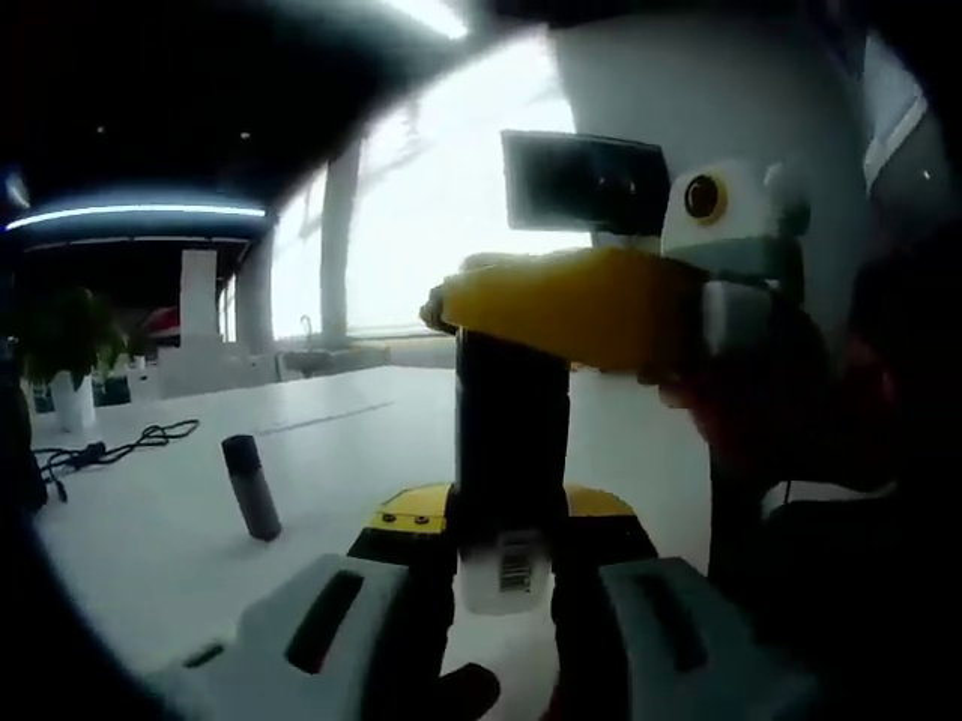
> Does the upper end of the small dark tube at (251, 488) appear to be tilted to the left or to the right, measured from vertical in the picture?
to the left
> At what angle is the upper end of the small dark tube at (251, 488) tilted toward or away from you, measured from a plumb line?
3° toward me
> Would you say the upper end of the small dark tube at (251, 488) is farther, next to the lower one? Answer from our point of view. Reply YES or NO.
NO
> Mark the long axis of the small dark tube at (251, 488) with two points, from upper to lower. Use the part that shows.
(238, 435) and (269, 540)
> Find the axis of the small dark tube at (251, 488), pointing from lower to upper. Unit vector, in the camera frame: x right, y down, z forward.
[0.00, -0.99, -0.12]
